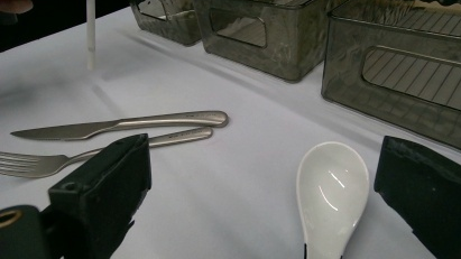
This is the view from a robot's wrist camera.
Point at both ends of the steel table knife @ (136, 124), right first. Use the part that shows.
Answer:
(227, 113) and (12, 138)
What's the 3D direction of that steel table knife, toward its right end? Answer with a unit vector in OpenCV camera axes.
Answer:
[0.99, -0.10, -0.14]
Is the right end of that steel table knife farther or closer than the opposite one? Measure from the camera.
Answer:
Closer
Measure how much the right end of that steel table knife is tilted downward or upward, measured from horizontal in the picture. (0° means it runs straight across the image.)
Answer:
Up by 6°
